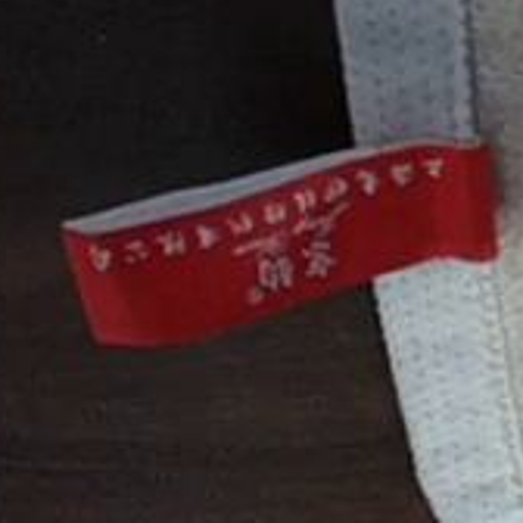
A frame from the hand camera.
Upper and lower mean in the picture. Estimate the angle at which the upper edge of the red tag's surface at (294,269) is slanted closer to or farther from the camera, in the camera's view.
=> 29 deg closer
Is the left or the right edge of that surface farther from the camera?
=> right
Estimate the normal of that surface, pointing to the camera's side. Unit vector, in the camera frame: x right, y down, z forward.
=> (0.27, 0.46, -0.85)
